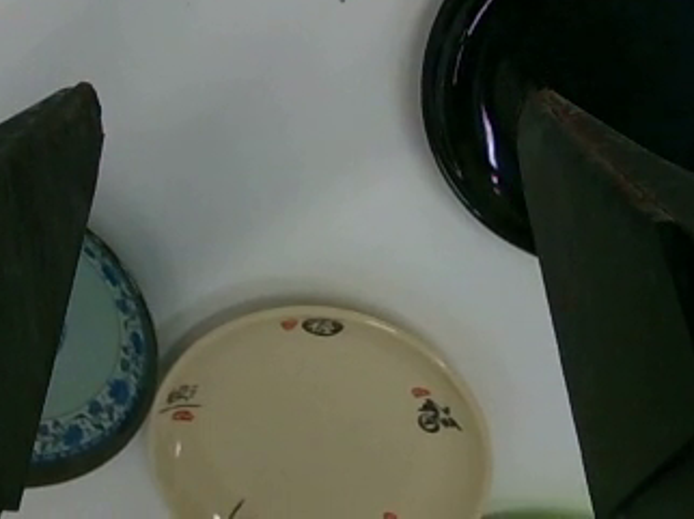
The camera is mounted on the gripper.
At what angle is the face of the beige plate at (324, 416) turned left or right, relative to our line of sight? 7° left.
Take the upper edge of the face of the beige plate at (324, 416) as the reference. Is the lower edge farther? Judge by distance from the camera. Yep.
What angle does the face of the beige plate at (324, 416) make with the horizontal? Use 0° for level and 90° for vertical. 1°.
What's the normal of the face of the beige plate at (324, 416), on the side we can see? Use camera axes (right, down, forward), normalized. (-0.08, 0.51, -0.85)
